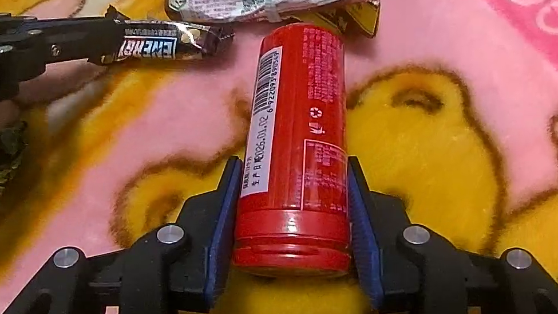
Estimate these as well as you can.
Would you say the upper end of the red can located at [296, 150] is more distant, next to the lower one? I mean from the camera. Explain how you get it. Ends: upper [300, 23]; lower [292, 276]
Axis, lower to upper (right, down, forward): (0.05, -0.90, 0.44)
Result: yep
